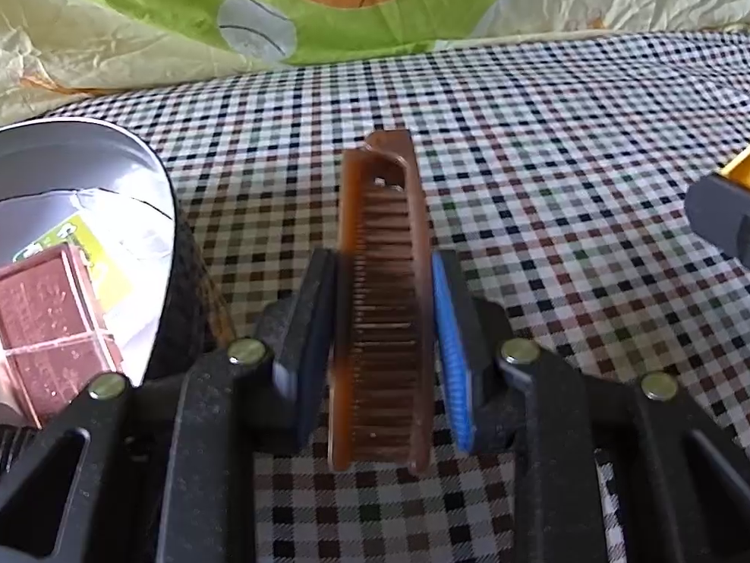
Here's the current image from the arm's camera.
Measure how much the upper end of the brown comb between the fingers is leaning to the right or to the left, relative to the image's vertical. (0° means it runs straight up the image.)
To the left by 1°
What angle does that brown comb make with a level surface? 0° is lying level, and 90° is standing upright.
22°
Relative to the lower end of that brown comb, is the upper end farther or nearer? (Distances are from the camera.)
Farther
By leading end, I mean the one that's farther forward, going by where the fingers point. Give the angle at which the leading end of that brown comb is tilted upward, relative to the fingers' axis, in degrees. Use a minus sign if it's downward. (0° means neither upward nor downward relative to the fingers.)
41
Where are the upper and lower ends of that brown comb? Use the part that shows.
column 383, row 128 and column 387, row 474
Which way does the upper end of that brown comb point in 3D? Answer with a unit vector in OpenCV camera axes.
x=0.00, y=-0.96, z=0.29
